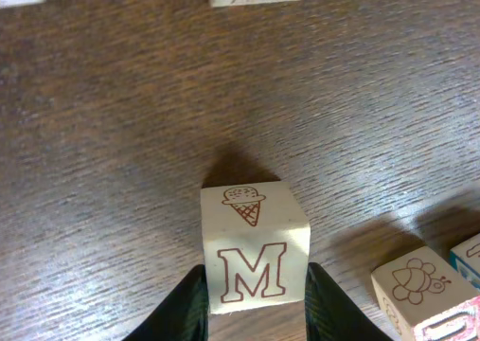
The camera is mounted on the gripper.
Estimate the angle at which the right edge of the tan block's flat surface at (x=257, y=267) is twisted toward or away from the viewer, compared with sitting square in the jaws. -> away by 9 degrees
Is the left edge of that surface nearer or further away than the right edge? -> nearer
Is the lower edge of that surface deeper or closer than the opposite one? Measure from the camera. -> deeper
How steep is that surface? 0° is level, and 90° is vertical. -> 5 degrees
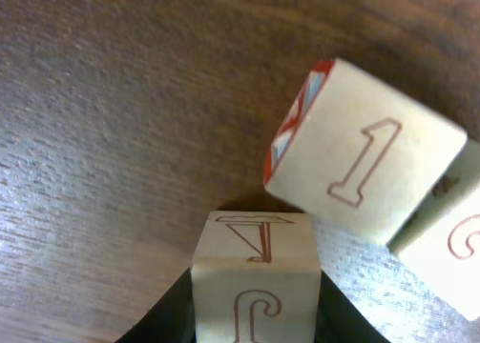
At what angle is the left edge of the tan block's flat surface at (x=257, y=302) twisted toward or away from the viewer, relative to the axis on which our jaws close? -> away by 1 degree
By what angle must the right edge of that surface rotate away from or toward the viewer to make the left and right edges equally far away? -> turn it away from the viewer by 1 degree
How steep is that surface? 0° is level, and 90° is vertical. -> 3 degrees
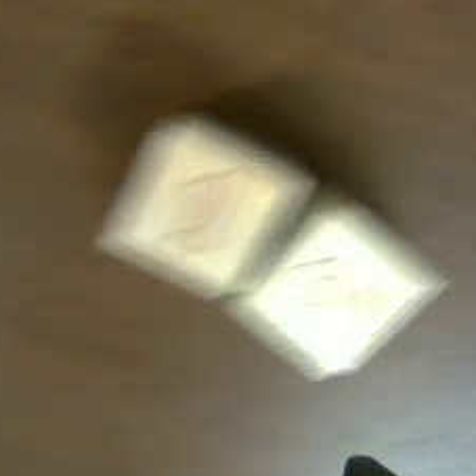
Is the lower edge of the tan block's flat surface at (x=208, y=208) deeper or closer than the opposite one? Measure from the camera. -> deeper
